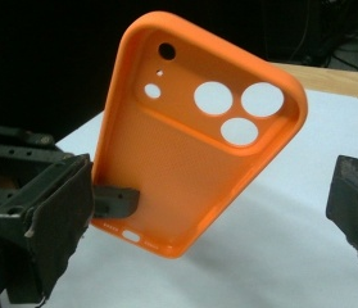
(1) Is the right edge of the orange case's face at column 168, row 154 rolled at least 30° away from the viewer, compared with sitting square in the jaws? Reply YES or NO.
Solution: NO
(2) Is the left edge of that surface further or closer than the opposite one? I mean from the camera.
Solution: Further.
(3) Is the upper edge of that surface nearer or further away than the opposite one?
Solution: Nearer.
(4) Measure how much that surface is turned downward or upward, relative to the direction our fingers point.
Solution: 22° downward.
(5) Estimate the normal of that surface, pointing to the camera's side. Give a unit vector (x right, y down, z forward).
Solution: [-0.28, 0.62, -0.74]
